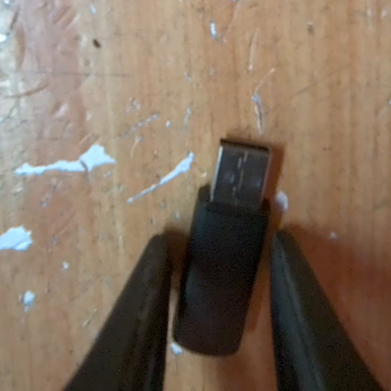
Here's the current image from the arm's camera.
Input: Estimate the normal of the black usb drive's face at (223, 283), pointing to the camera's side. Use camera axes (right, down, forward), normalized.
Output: [-0.05, 0.53, -0.85]
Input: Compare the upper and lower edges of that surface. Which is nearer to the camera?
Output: The upper edge
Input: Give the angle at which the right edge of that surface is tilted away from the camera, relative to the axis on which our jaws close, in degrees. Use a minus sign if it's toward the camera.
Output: 1
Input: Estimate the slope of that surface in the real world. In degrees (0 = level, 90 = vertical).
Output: 1°
